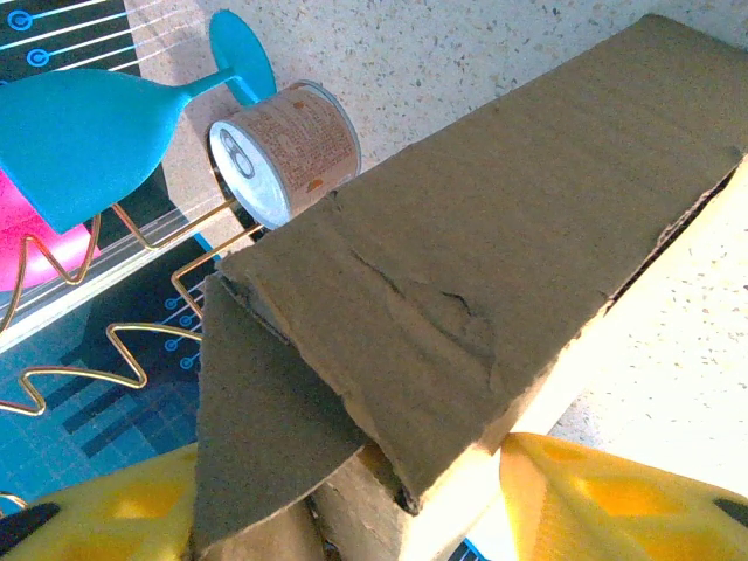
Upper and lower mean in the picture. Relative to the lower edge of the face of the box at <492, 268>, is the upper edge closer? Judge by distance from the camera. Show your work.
Normal (right, down, forward): x=0.03, y=-0.56, z=-0.83
Result: no
